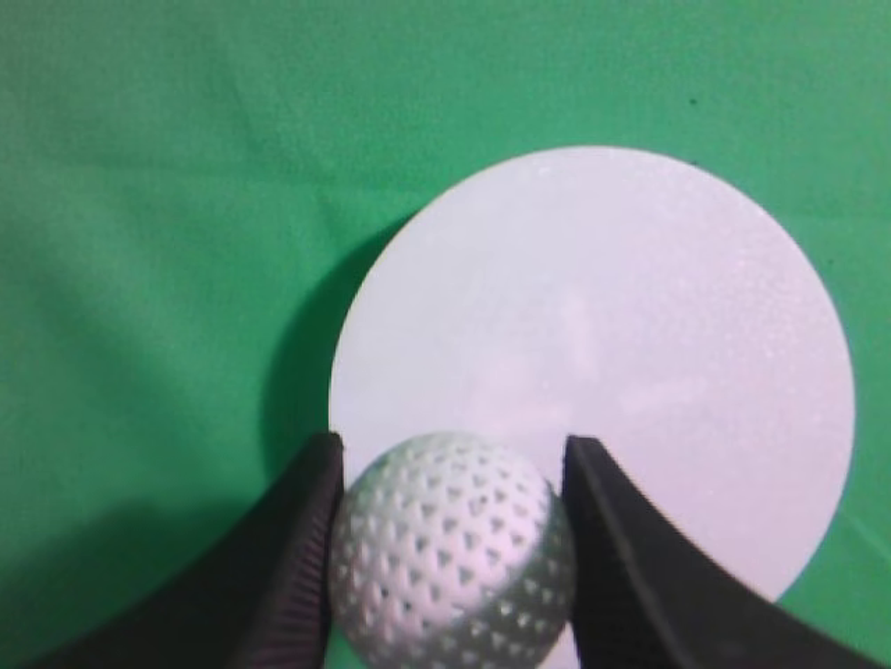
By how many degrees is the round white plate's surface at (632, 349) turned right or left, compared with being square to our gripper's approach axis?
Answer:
3° left
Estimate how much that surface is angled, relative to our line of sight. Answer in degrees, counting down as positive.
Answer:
2
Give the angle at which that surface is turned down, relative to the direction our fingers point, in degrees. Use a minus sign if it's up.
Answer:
-22
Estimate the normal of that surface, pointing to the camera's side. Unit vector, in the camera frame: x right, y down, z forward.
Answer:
x=-0.06, y=0.02, z=-1.00
